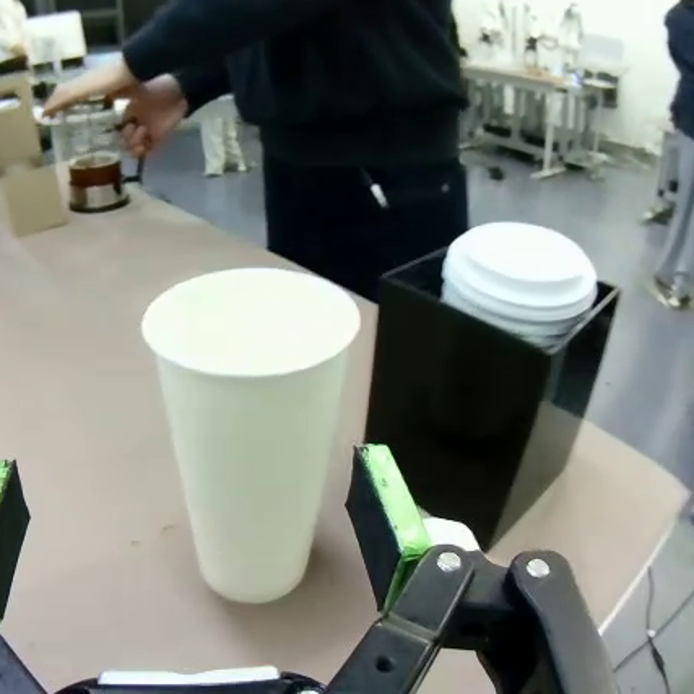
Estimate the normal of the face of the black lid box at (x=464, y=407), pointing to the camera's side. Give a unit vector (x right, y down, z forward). [-0.68, 0.36, -0.64]
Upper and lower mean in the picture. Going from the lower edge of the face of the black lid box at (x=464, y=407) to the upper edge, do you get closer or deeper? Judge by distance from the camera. closer
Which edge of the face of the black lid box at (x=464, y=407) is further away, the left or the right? left
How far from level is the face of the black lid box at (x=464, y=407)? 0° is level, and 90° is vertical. 89 degrees
